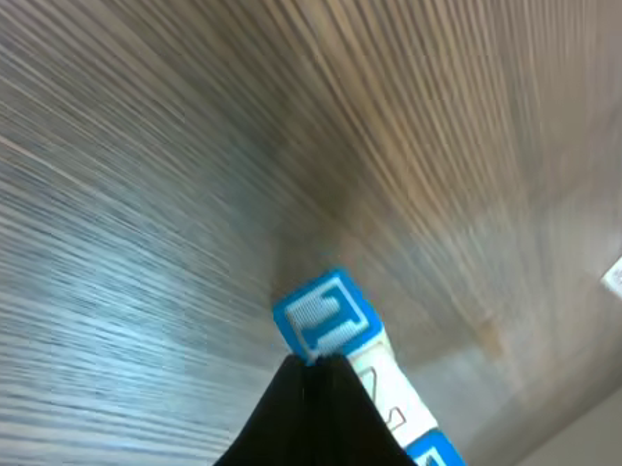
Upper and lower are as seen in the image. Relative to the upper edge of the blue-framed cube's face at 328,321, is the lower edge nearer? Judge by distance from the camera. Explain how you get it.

Normal (right, down, forward): x=-0.28, y=-0.55, z=-0.78
Result: yes

